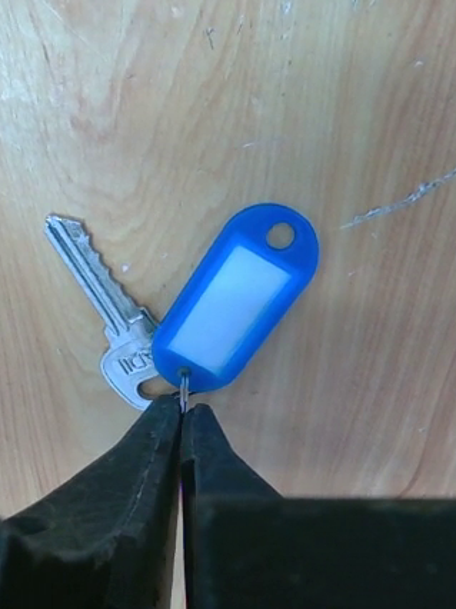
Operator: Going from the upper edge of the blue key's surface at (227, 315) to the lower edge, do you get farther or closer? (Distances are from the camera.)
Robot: farther
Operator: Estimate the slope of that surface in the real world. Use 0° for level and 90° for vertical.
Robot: 4°
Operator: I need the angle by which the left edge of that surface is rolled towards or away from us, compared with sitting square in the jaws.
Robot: away by 5°
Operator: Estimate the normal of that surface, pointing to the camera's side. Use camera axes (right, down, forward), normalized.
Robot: [-0.06, 0.42, -0.91]
